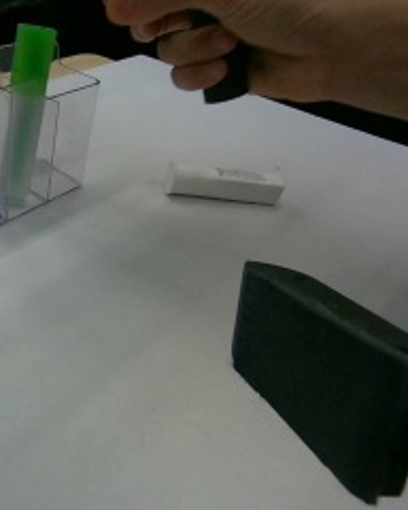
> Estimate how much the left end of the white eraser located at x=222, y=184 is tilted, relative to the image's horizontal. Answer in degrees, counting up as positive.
6
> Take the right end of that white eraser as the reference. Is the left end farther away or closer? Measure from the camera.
closer
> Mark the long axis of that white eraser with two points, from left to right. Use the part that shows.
x=165, y=178 and x=283, y=190
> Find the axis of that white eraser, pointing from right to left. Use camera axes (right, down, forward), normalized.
(-0.94, -0.10, -0.33)
